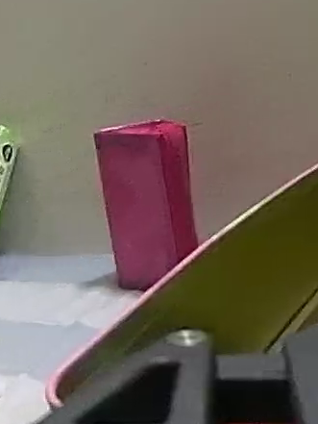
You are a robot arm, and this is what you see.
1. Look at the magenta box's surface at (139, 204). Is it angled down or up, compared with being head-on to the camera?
Down.
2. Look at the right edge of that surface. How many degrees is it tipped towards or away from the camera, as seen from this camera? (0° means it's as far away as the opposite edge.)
Towards the camera by 46°.
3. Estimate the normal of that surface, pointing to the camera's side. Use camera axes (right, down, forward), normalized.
(-0.68, 0.25, -0.69)
